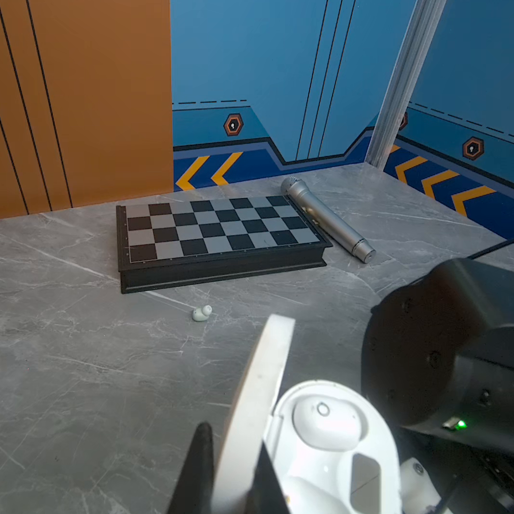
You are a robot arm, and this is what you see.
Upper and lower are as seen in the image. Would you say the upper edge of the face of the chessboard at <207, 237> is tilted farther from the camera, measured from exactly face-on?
yes
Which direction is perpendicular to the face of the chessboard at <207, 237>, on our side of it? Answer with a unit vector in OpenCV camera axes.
[0.14, -0.79, -0.60]
